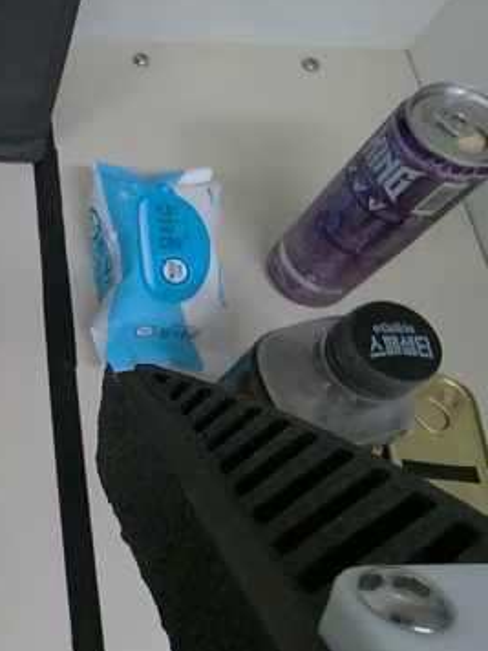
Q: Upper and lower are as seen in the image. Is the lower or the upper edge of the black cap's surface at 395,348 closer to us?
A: Lower
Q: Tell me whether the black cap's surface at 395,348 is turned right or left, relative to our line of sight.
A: Right
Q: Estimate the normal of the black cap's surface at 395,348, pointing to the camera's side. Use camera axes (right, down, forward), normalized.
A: (0.38, -0.41, -0.83)
